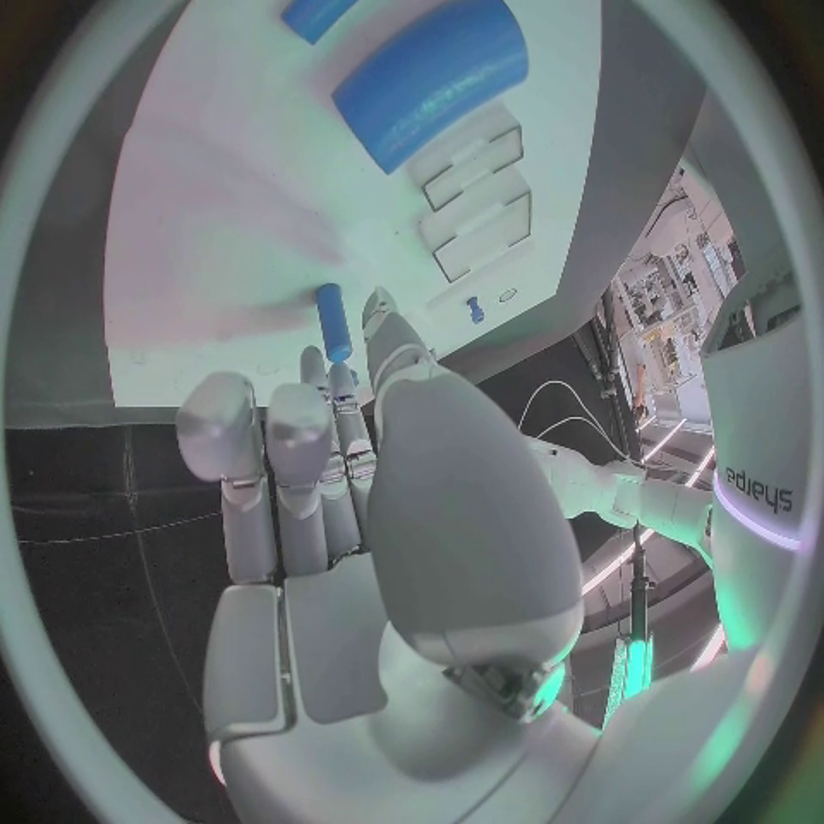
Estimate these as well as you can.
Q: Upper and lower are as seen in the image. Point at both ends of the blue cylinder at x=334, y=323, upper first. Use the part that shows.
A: x=326, y=284 and x=342, y=361
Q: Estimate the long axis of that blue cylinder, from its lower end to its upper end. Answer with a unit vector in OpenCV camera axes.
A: x=-0.34, y=-0.92, z=0.19
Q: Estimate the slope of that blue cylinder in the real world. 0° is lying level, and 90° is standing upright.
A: 86 degrees
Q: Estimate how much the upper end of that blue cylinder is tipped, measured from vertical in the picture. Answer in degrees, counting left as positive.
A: 12
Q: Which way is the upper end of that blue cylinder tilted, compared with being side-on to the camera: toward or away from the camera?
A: away from the camera
